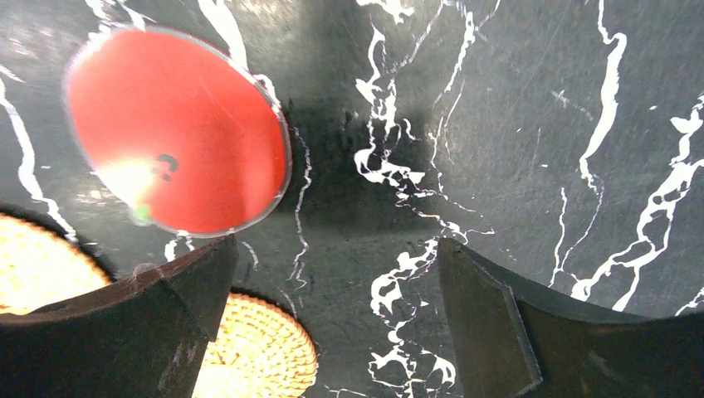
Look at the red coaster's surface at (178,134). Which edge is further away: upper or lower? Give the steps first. Normal (right, down, forward): x=0.03, y=0.46, z=-0.89
Result: Lower.
